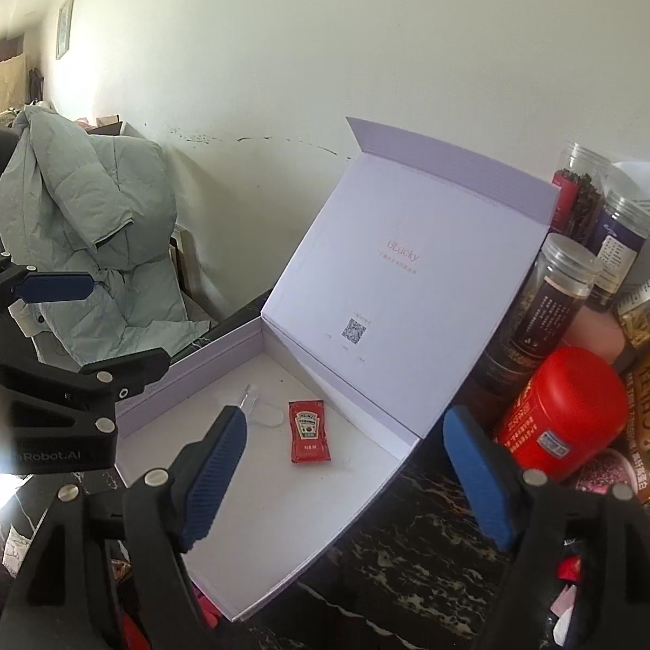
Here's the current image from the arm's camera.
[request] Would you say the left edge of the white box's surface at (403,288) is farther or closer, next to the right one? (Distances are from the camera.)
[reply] farther
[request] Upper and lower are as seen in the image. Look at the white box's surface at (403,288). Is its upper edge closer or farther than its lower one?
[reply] farther
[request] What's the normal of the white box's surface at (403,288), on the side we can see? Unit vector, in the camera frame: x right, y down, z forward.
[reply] [-0.48, -0.13, -0.87]
